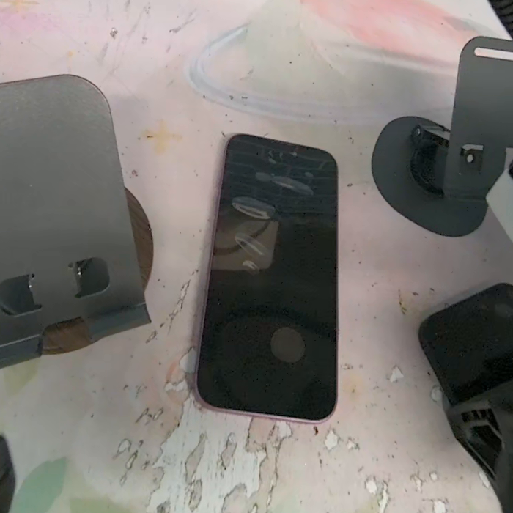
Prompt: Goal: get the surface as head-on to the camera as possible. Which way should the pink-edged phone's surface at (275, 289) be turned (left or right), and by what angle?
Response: turn it 14 degrees left

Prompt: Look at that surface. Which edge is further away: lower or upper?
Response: upper

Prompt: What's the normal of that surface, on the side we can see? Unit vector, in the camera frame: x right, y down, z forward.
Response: (0.20, -0.36, -0.91)

